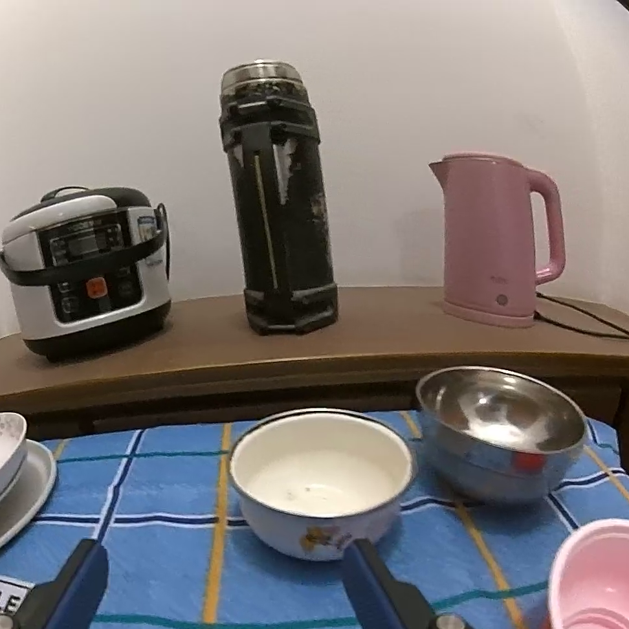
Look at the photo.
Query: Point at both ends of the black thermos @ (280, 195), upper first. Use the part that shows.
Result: (251, 61) and (299, 334)
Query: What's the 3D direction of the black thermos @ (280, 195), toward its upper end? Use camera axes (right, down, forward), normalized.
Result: [-0.09, -0.97, -0.24]
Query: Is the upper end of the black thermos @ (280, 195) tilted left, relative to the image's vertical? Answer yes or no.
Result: yes
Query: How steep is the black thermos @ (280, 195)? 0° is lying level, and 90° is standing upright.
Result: 87°
